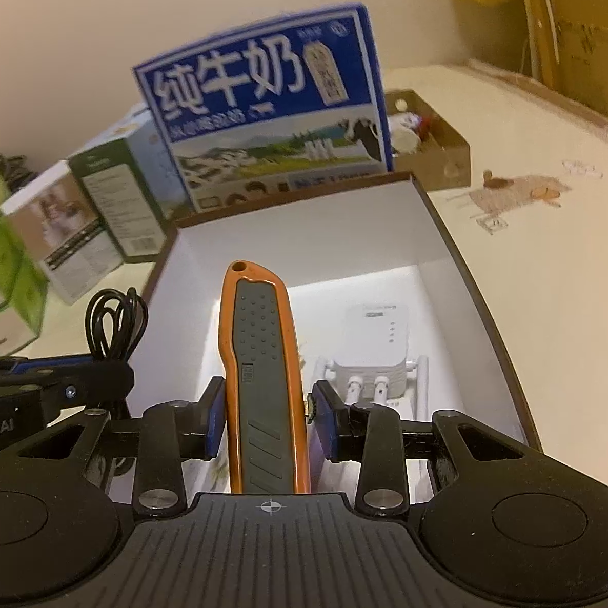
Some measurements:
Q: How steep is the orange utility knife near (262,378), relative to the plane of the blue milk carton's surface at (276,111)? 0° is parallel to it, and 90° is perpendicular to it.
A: 73 degrees
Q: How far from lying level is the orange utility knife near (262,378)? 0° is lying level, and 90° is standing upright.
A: 8 degrees
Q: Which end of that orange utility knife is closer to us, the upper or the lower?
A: lower
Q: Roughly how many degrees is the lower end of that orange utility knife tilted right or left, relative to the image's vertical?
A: right by 5 degrees
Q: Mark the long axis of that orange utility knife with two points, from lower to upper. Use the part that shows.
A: (272,496) and (253,260)
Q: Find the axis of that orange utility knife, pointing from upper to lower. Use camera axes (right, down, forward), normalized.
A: [0.13, 0.79, -0.60]
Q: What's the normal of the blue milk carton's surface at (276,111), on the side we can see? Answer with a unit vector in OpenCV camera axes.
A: [-0.13, 0.71, -0.69]
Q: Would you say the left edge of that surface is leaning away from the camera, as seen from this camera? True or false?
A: true
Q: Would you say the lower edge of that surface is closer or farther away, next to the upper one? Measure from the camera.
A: farther away
